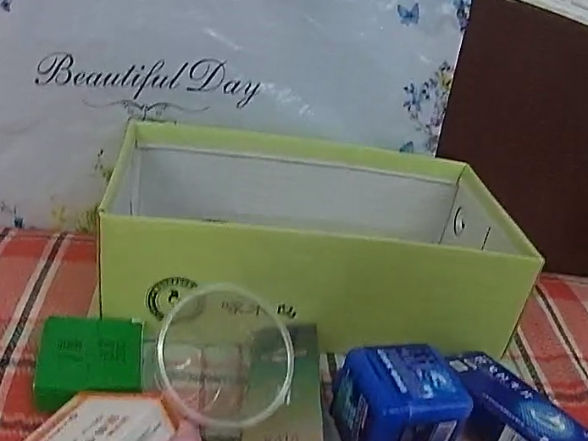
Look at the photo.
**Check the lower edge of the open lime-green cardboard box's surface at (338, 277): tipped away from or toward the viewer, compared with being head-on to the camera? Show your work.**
Normal (right, down, forward): x=0.10, y=0.48, z=-0.87
Result: away

